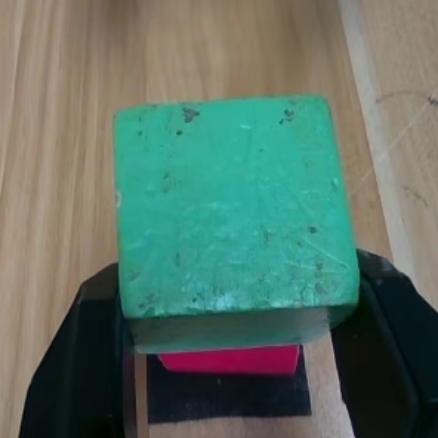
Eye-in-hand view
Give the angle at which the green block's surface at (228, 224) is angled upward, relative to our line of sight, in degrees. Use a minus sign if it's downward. 21
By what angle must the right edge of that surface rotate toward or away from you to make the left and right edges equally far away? Turn it 5 deg toward me.
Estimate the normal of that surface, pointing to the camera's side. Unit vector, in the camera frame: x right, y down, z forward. (0.07, -0.36, -0.93)
